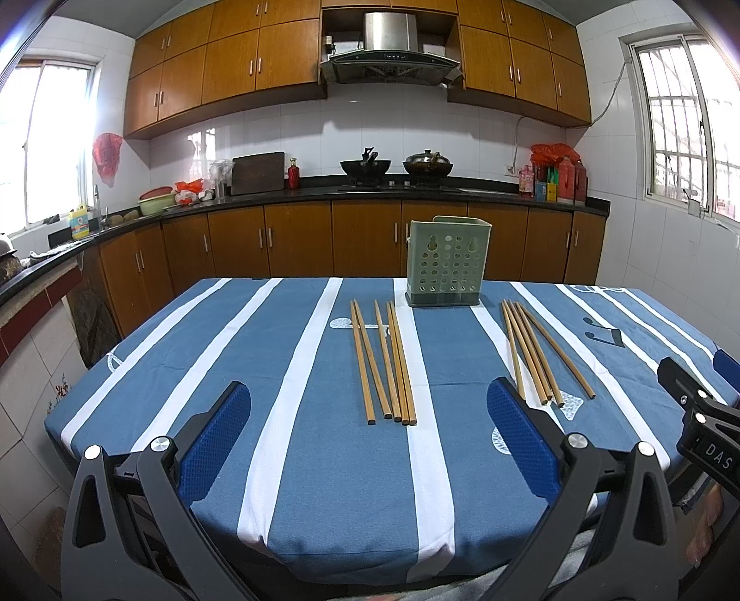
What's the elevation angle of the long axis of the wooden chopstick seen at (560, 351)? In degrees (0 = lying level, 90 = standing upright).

0°

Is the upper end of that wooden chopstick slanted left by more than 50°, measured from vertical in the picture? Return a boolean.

false

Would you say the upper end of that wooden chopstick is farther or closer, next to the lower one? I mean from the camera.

farther

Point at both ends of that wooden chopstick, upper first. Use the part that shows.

(522, 307) and (594, 397)

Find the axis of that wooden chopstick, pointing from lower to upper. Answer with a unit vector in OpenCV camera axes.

x=0.06, y=-0.41, z=0.91

